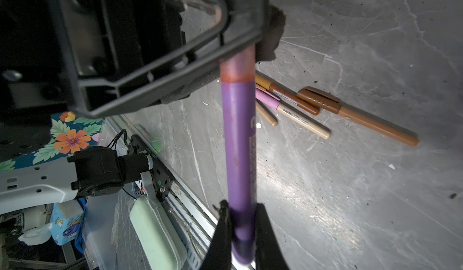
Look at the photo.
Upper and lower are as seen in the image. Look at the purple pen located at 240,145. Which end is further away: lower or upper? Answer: the lower end
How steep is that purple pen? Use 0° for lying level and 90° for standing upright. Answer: 14°
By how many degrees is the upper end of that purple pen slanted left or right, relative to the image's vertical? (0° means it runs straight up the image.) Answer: left by 2°
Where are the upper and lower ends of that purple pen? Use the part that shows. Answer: 236,45 and 245,263
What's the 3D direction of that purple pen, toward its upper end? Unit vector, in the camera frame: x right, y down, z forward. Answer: [-0.05, -0.95, -0.32]
